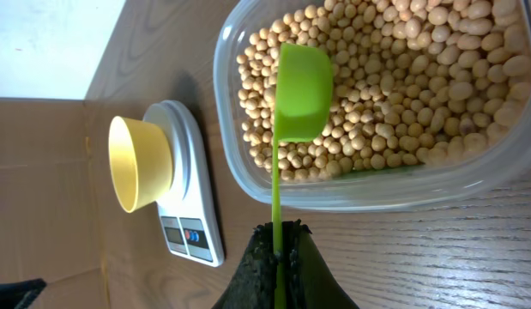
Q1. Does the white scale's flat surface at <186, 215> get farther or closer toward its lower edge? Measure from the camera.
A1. Farther.

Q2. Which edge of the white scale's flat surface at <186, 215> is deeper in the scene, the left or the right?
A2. The left edge.

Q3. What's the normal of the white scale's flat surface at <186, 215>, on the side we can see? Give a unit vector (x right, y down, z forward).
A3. (-0.73, 0.21, -0.65)

